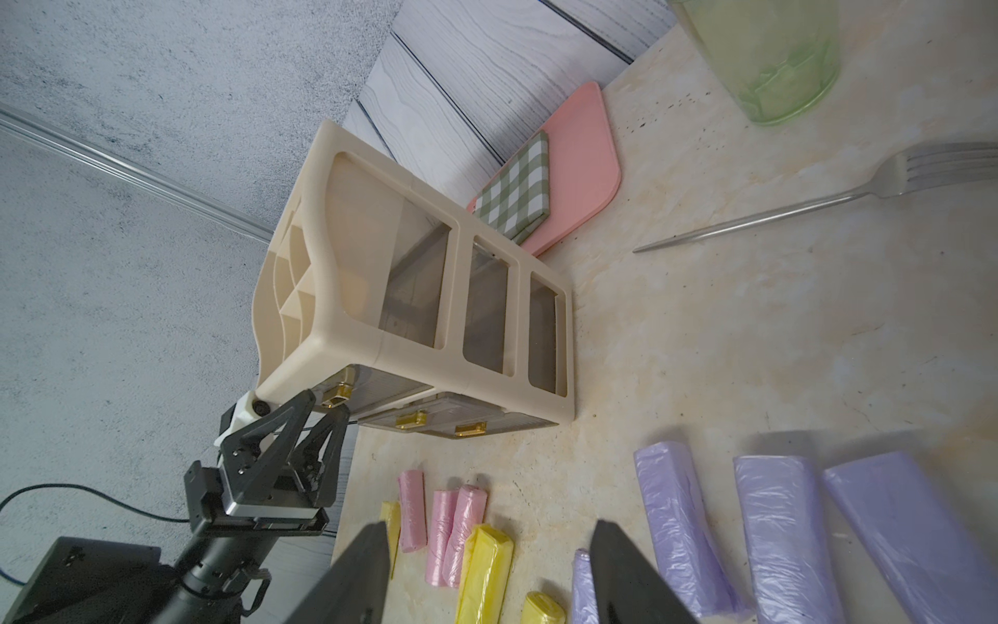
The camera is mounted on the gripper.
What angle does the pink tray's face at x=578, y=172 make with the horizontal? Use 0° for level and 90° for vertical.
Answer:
1 deg
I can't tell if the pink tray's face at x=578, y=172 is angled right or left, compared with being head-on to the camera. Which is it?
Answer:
Left
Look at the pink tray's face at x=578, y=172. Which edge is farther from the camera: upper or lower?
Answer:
Upper
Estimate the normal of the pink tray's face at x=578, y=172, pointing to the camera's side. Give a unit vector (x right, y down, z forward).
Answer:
[-0.75, -0.31, -0.58]
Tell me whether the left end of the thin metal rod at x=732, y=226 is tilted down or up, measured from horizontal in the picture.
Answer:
Down
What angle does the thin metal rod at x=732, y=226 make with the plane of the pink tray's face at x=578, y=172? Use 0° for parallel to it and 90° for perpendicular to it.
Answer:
0 deg
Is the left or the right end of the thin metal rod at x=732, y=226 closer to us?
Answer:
Right
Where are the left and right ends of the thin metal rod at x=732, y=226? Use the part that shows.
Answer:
x=633, y=251 and x=869, y=191
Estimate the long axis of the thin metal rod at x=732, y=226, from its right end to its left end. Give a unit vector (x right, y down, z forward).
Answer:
[-0.63, 0.10, 0.77]
